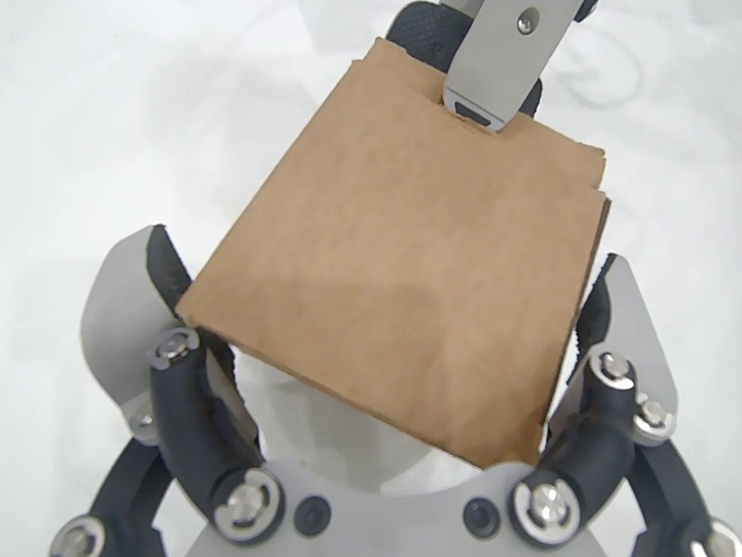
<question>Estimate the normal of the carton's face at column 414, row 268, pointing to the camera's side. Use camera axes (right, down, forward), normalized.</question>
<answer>(0.12, -0.30, -0.95)</answer>
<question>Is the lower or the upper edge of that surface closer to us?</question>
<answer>Lower</answer>
